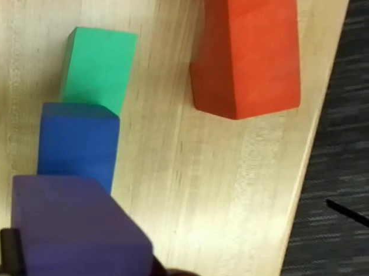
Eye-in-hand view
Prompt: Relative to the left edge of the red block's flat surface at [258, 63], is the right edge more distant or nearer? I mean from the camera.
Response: More distant

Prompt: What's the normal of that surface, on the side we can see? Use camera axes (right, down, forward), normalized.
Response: (0.29, 0.14, -0.95)

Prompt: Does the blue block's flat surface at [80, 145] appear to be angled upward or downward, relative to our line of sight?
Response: Down

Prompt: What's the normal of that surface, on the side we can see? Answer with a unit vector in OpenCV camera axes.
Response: (0.28, 0.16, -0.95)

